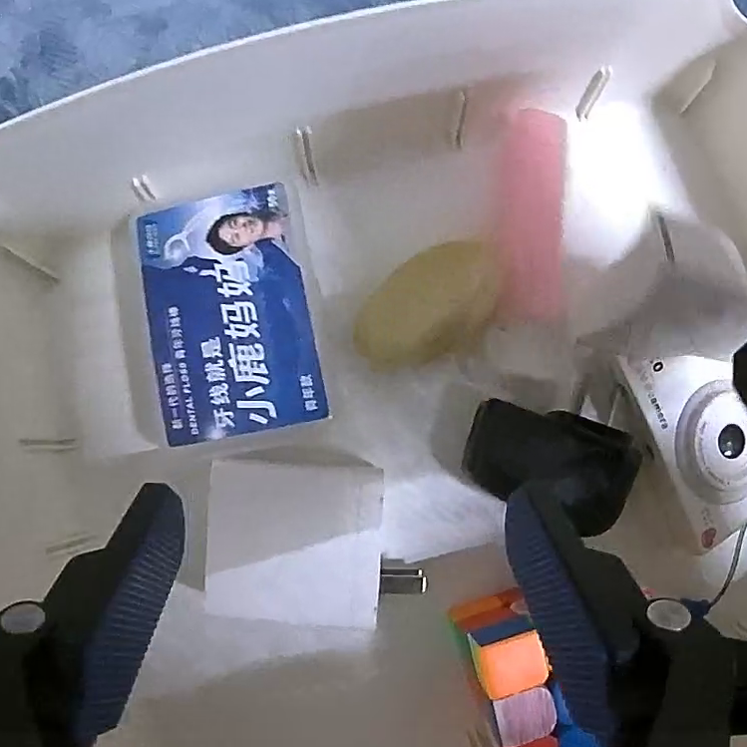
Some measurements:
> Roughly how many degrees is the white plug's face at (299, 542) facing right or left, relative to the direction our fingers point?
0°
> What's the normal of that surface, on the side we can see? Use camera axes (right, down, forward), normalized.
[0.07, -0.12, -0.99]
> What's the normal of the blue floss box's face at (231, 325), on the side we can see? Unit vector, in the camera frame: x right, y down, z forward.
[0.02, -0.12, -0.99]
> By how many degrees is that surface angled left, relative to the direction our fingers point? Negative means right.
3
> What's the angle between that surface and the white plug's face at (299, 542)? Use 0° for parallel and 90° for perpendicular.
3°
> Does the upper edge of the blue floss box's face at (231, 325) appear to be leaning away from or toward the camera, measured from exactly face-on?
away from the camera
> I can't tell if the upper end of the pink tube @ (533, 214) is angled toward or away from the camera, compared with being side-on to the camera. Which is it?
away from the camera
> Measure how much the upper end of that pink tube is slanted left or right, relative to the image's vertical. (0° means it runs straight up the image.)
0°
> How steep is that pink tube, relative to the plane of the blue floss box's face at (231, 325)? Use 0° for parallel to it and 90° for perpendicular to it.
4°
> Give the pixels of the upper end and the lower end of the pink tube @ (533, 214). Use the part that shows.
(531, 108) and (530, 320)
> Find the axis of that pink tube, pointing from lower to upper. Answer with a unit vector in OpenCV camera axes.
[0.11, -0.98, 0.19]
